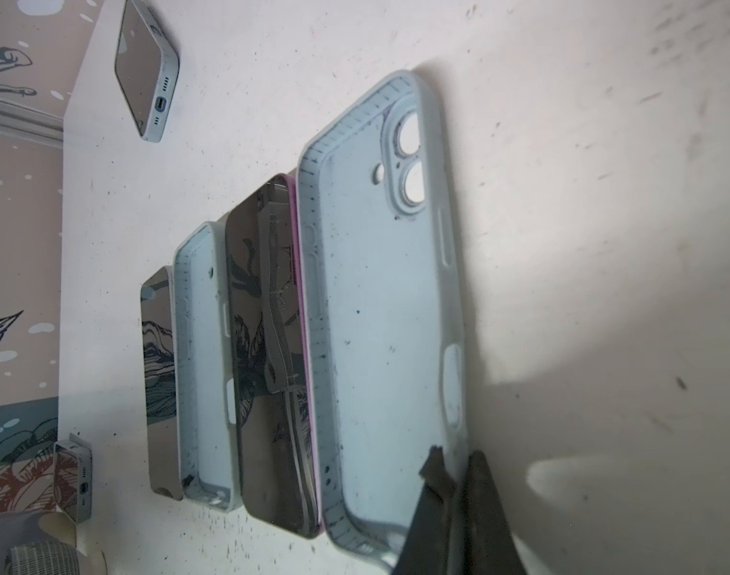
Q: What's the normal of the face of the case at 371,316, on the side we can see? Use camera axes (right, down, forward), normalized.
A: (-0.74, -0.02, -0.67)
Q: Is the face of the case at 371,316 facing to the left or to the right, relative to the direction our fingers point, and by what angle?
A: 36 deg to the left.
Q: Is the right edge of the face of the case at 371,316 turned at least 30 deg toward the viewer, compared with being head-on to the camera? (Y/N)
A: Y
